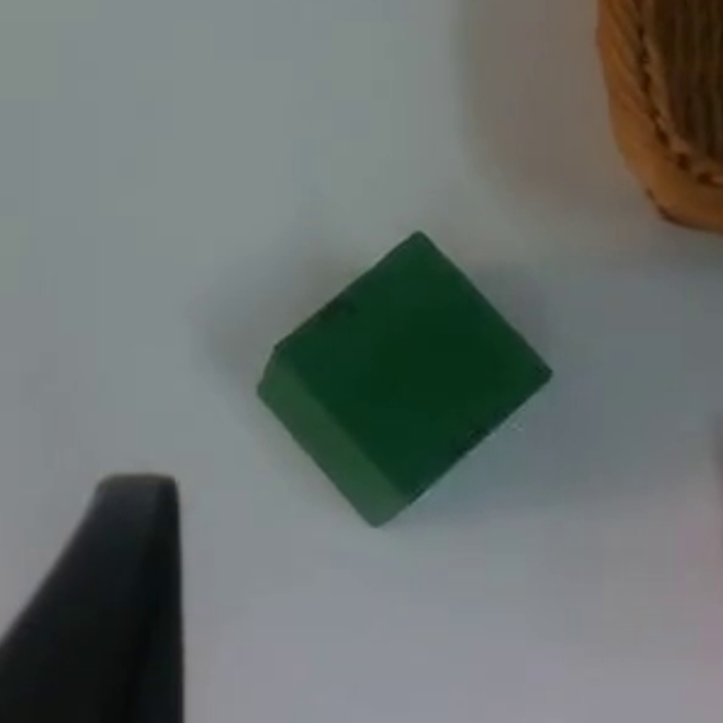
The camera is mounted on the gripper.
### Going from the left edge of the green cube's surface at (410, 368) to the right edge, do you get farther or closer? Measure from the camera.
Farther

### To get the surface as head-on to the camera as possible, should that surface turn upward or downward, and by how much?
Turn it 14 deg downward

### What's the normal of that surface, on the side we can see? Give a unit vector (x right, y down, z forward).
[0.14, -0.24, -0.96]

